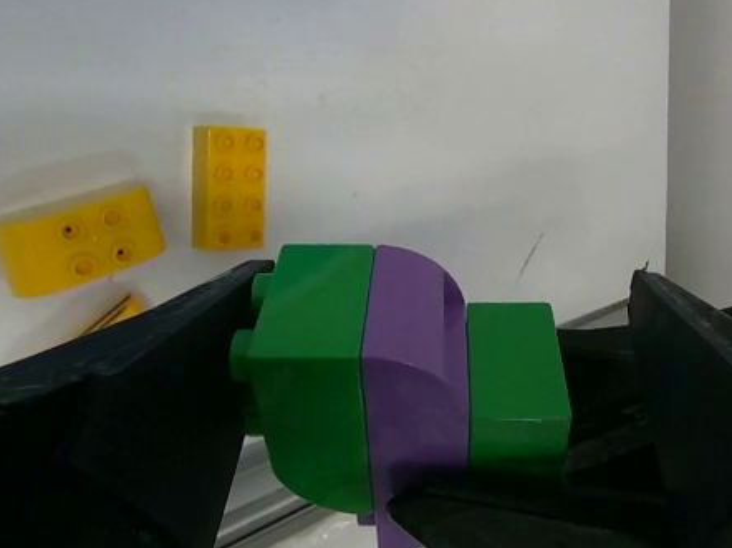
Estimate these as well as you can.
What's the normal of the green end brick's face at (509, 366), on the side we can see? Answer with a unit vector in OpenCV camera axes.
[-0.03, -0.74, -0.68]

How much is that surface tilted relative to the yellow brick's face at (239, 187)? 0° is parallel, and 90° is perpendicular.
66 deg

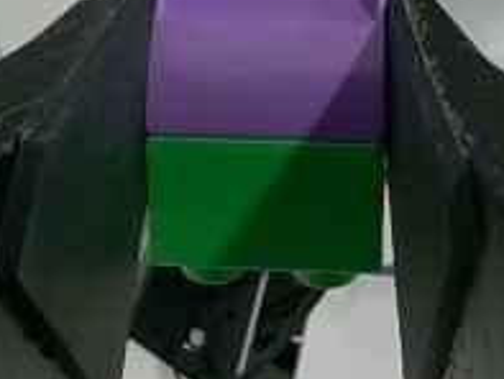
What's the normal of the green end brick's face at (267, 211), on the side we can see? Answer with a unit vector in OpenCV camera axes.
[-0.09, 0.51, -0.85]

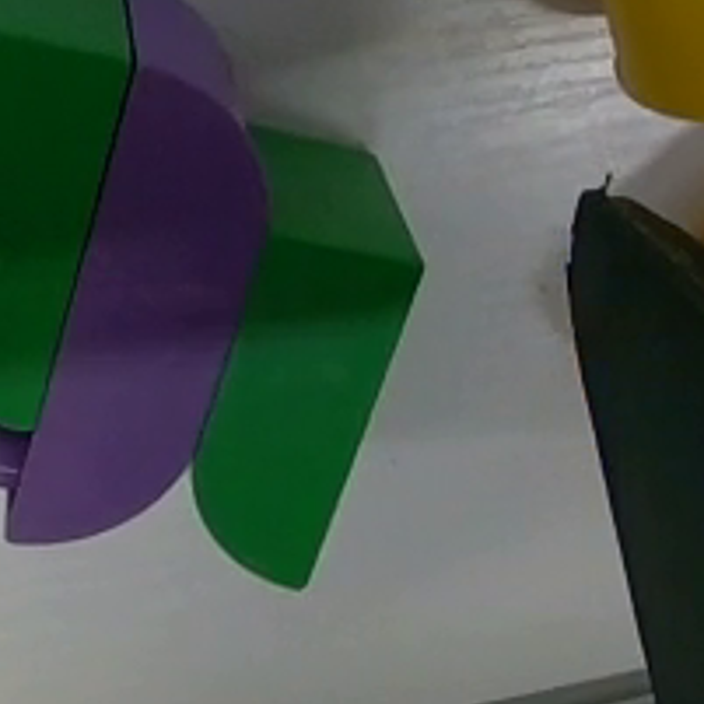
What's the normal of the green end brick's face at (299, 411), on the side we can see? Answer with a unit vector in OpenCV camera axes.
[0.18, 0.57, -0.80]

